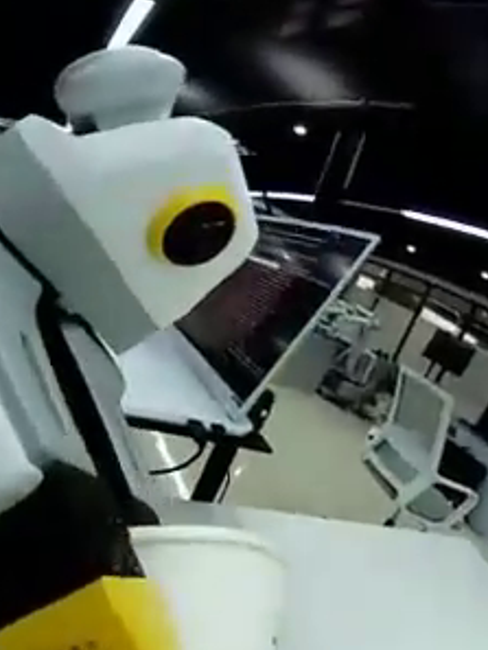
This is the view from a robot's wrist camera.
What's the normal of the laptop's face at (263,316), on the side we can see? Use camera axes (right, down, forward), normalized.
[-0.72, -0.53, -0.44]

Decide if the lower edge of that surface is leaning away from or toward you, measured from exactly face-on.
toward

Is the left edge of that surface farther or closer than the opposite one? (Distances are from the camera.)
farther

